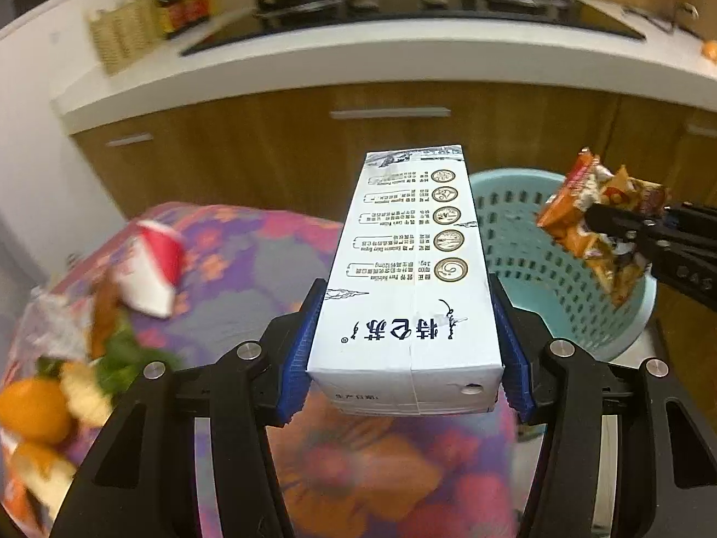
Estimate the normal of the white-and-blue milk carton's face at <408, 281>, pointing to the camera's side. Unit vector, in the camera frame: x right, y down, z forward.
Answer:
x=-0.20, y=-0.69, z=-0.69
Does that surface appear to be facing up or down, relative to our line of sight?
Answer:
Up.
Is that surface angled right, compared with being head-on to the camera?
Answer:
No.
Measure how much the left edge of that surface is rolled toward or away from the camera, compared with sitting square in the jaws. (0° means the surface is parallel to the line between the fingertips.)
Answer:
7° away from the camera.
